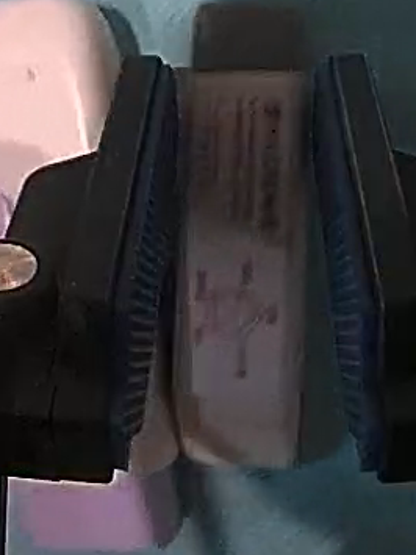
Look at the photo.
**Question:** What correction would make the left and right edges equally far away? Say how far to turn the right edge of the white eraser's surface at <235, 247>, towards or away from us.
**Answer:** turn it away from us by 9 degrees

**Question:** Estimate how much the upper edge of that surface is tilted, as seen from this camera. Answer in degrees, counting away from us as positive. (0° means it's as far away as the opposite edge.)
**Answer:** -1

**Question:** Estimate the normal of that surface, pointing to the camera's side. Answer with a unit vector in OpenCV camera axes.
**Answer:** (-0.18, 0.05, -0.98)

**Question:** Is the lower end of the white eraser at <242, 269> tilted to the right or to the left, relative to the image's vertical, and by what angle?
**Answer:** left by 2 degrees

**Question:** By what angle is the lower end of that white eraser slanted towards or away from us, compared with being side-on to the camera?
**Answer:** away by 4 degrees

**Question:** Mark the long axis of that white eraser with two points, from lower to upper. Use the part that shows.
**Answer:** <234, 466> and <249, 71>

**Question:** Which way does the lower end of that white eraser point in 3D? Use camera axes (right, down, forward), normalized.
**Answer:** (-0.04, 1.00, 0.07)

